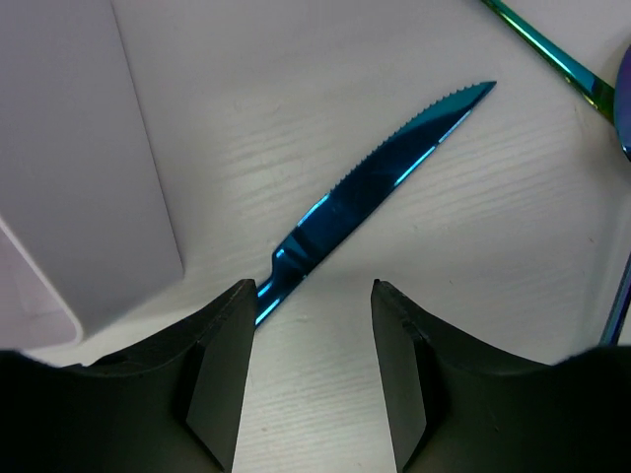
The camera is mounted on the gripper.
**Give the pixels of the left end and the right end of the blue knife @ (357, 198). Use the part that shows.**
(242, 311) and (484, 72)

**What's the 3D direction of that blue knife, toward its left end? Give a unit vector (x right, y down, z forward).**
x=-0.70, y=0.69, z=0.18

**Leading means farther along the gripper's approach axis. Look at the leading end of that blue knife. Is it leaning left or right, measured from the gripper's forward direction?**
Right.

